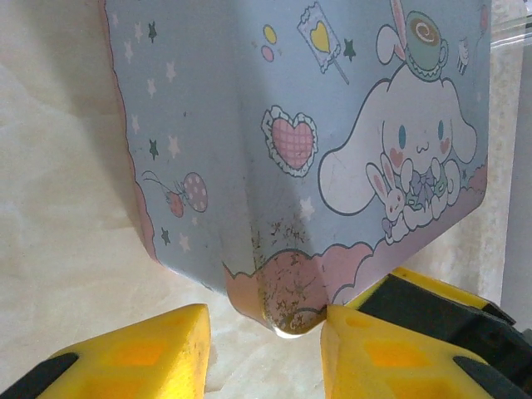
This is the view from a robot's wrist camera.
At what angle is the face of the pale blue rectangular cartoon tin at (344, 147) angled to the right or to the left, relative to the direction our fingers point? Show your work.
Normal (right, down, forward): x=0.62, y=0.06, z=-0.78
Fingers: x=-0.01, y=-0.43, z=0.90
Result: 40° right
